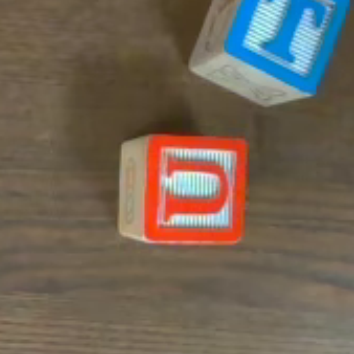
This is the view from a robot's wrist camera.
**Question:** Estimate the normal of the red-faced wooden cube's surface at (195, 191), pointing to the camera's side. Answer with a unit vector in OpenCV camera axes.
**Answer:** x=0.30, y=-0.02, z=-0.95

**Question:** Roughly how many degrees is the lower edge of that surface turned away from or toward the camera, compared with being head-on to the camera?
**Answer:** 0 deg

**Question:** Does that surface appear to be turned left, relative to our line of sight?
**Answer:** no

